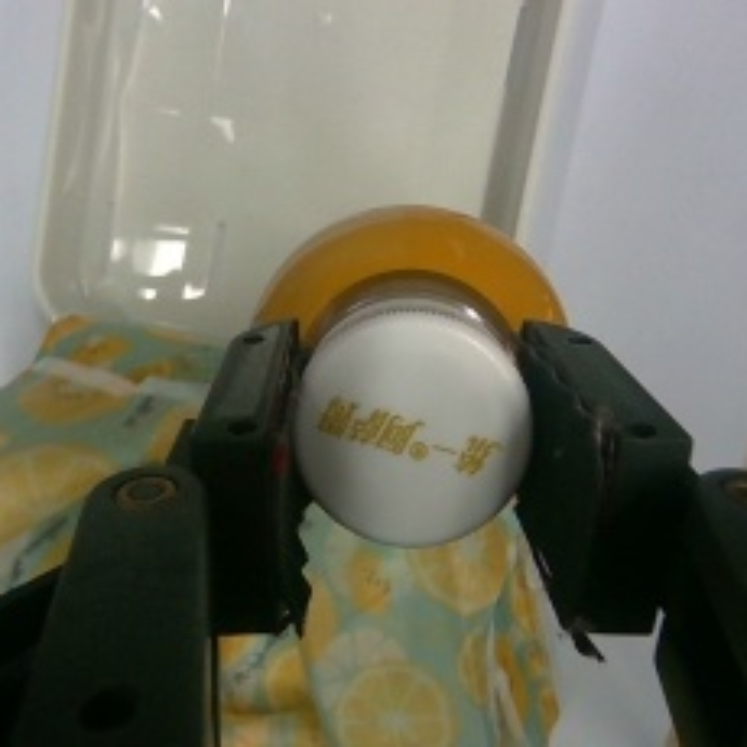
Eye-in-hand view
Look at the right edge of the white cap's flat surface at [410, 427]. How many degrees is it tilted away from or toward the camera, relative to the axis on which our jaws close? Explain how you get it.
Normal (right, down, forward): [-0.01, 0.25, -0.97]
Line between the fingertips: [1.00, 0.00, 0.04]
Result: Toward the camera by 3°
